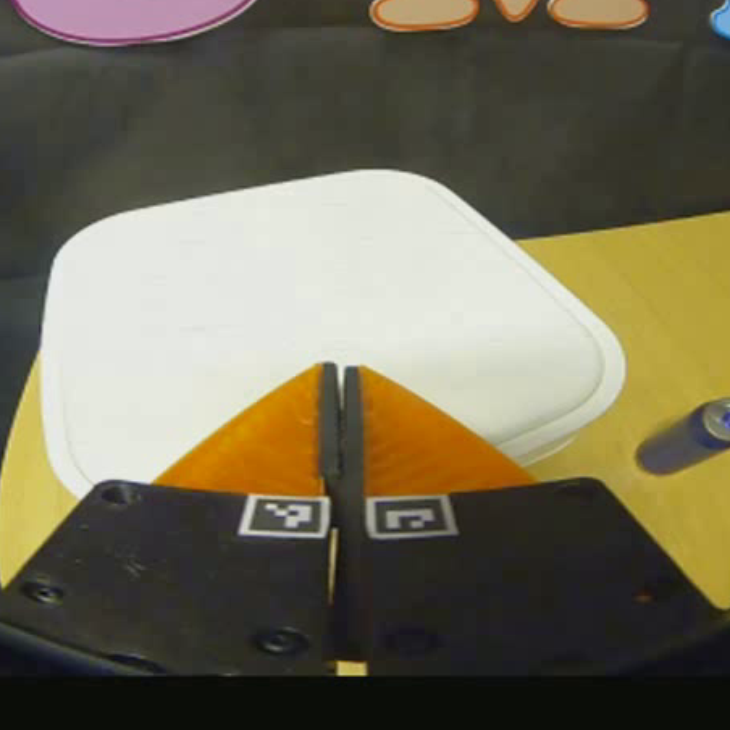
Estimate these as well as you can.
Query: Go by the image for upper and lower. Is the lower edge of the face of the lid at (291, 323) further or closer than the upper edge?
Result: closer
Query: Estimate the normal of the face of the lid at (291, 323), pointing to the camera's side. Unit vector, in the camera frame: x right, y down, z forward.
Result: (-0.02, -0.58, -0.81)
